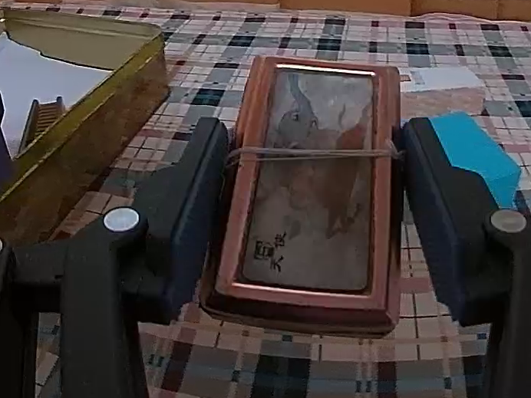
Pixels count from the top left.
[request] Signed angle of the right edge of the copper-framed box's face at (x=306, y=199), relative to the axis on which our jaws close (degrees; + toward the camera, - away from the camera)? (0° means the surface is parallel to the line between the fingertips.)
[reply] -1
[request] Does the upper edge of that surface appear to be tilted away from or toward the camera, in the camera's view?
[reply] away from the camera
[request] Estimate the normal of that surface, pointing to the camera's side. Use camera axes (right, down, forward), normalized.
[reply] [-0.05, -0.42, -0.91]
